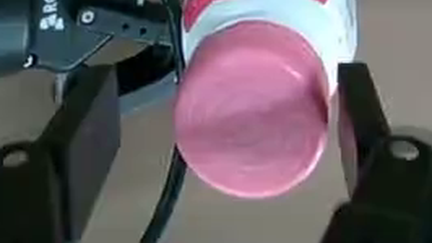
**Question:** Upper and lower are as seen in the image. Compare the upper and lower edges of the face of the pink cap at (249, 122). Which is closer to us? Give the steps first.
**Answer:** Normal (right, down, forward): (-0.03, 0.39, -0.92)
Result: upper

